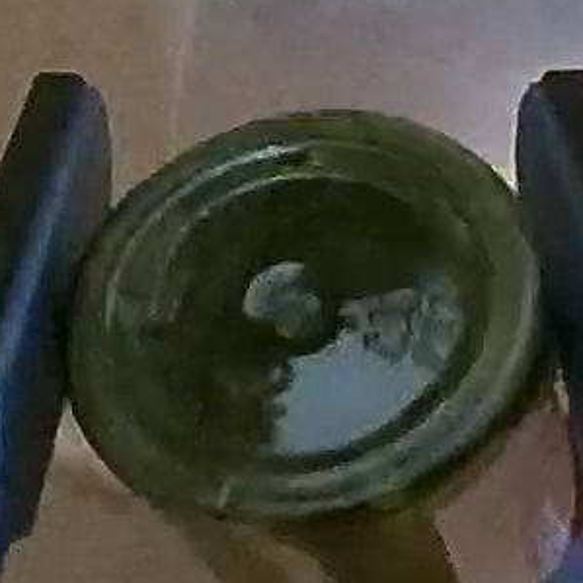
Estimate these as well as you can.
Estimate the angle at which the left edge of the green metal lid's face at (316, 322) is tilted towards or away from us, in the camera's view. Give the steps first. Normal (right, down, forward): x=-0.09, y=-0.43, z=-0.90
Result: 4 degrees away
